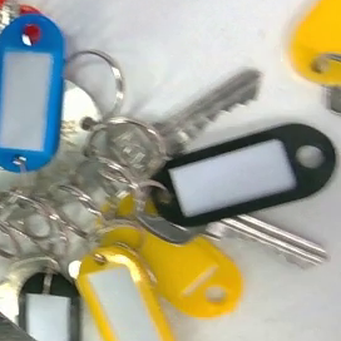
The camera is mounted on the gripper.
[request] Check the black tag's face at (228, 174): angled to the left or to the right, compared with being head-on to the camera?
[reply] Right.
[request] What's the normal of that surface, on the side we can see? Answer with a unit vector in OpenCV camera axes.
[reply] (0.14, 0.04, -0.99)
